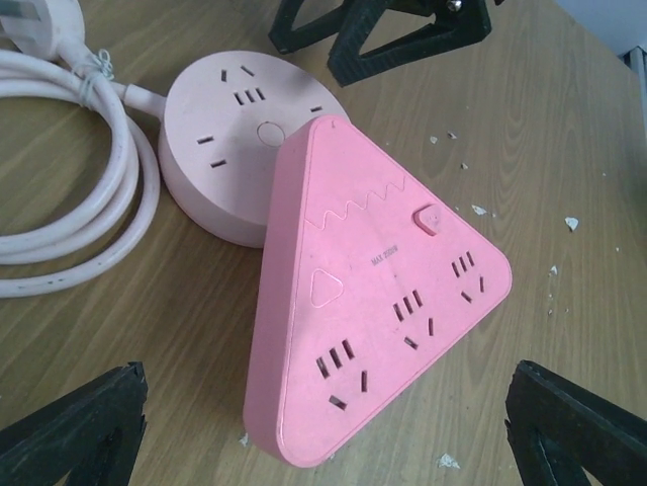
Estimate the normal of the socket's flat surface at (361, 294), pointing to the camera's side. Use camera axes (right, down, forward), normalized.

x=0.52, y=-0.20, z=-0.83

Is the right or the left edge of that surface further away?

the right edge

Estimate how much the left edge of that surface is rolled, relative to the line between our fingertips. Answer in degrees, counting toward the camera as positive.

32

